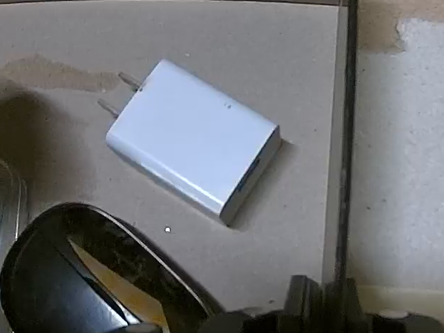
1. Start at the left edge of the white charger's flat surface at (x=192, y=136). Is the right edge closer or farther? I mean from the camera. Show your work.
Normal (right, down, forward): x=-0.14, y=-0.26, z=-0.95
Result: Closer.
